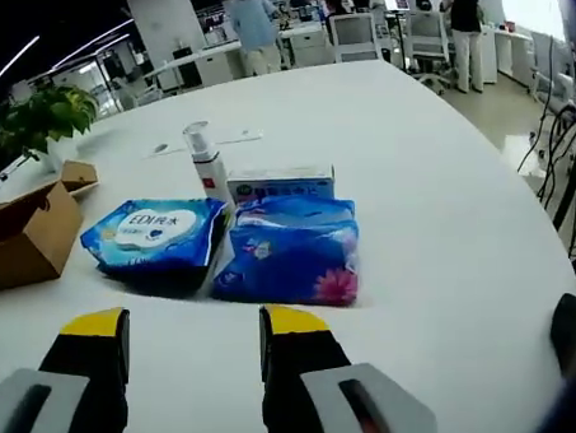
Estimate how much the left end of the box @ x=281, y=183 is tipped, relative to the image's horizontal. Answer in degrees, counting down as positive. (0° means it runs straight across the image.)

3

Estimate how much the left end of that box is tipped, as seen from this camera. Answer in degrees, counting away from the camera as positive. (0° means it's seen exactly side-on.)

16

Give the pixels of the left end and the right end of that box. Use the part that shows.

x=228, y=186 and x=334, y=180

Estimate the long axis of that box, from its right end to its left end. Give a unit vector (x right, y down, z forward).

(-0.97, 0.00, 0.25)

